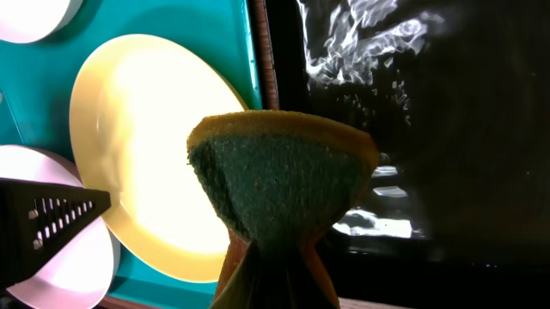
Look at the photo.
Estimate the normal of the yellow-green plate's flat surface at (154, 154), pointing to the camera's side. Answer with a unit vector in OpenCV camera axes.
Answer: [-0.32, 0.30, -0.90]
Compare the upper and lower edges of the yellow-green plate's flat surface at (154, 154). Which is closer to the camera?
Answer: Upper.
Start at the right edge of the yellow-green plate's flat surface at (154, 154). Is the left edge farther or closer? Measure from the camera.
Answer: Farther.
